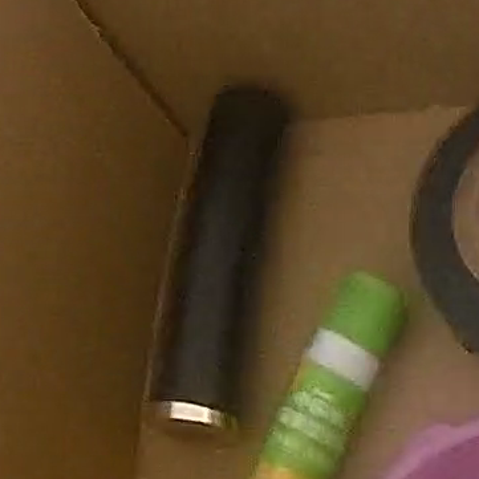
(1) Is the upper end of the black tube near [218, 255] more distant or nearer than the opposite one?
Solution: More distant
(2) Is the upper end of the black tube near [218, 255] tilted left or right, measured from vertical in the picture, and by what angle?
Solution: Right by 11°
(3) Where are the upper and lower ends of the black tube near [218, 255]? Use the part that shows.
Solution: [260, 84] and [192, 428]
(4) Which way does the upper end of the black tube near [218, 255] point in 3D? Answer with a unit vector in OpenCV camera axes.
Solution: (0.20, -0.90, 0.38)
